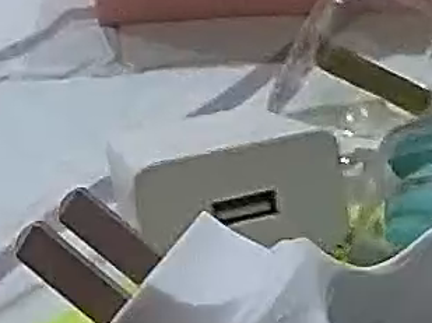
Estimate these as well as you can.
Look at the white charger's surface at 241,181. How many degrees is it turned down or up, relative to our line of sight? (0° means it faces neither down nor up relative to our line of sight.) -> down by 3 deg
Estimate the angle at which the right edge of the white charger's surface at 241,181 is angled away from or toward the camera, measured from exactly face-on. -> away from the camera by 4 deg
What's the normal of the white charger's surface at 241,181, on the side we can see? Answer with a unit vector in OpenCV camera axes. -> (0.04, 0.03, -1.00)
